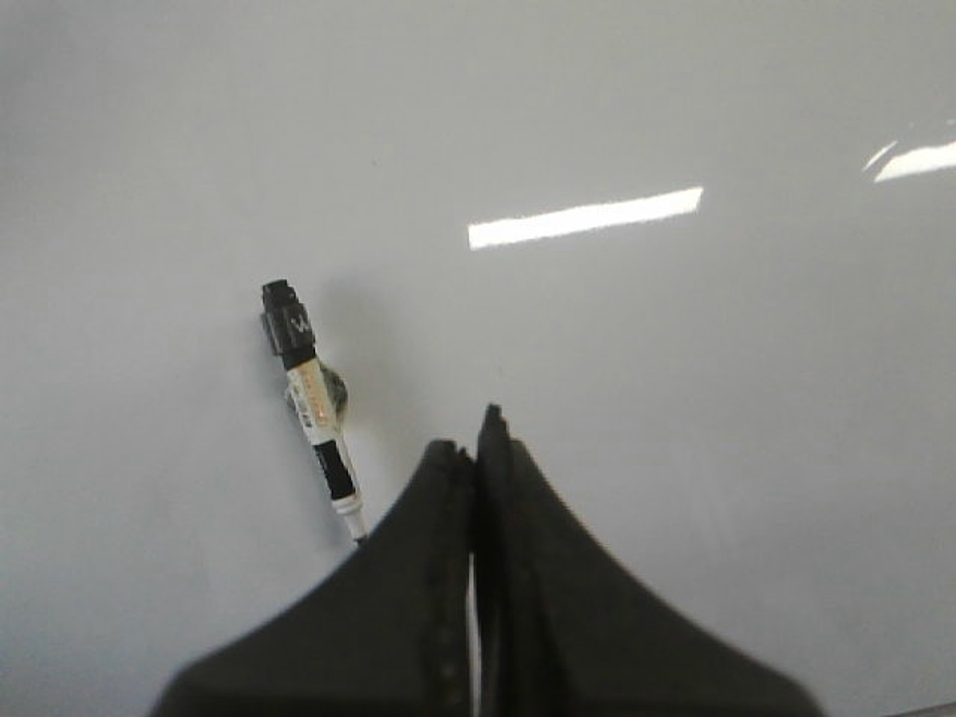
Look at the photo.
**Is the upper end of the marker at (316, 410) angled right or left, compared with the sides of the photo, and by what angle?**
19 degrees left.

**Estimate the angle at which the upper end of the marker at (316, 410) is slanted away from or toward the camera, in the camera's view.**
8 degrees toward.

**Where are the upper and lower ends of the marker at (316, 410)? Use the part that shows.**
(271, 282) and (362, 541)

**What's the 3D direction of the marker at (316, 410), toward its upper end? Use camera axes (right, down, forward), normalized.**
x=-0.31, y=-0.94, z=-0.13

